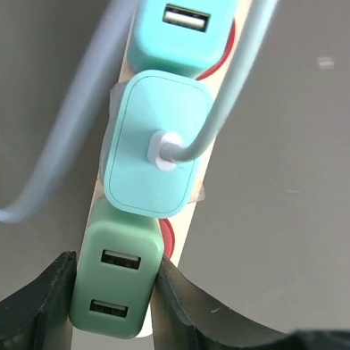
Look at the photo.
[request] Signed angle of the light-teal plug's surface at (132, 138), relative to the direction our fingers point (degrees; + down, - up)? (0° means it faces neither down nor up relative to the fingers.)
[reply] -33
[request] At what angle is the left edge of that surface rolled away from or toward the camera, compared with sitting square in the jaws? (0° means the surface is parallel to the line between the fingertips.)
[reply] 2° toward the camera.
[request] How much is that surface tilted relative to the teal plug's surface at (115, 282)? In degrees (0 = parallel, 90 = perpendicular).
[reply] 2°.
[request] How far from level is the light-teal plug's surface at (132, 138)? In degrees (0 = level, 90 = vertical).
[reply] 9°.
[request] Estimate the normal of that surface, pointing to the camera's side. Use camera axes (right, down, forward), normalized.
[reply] (0.20, 0.18, -0.96)
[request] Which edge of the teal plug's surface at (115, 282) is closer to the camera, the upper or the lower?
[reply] The upper edge.
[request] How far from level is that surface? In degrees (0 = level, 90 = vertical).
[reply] 10°.
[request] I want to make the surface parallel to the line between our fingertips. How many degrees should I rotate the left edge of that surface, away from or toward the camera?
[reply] Turn it 1° away from the camera.
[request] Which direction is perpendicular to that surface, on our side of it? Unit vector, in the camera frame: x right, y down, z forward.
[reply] (0.18, 0.20, -0.96)
